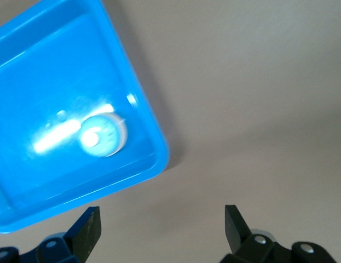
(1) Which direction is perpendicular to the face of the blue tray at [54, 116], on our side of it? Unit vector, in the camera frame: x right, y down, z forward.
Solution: x=-0.16, y=0.17, z=-0.97
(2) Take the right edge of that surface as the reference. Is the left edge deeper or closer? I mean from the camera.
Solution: deeper
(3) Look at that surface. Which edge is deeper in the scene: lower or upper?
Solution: lower
